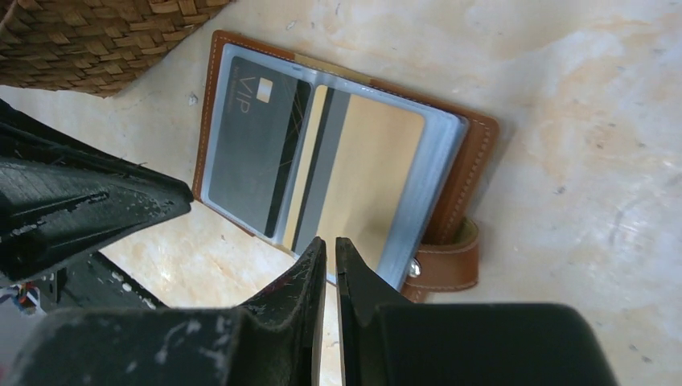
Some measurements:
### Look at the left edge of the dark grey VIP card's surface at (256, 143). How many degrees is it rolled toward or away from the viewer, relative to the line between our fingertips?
31 degrees away from the viewer

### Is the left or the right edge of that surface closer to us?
the right edge

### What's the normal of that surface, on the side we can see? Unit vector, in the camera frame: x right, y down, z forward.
(-0.51, 0.17, -0.85)

